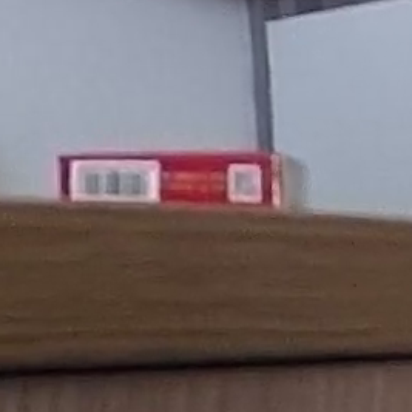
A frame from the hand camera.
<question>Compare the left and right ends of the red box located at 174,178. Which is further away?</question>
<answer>The left end</answer>
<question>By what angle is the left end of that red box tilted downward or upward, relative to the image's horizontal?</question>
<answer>1 deg upward</answer>
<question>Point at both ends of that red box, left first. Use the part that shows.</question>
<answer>59,176 and 289,181</answer>
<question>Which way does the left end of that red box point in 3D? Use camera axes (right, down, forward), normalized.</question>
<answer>x=-0.95, y=-0.02, z=0.32</answer>
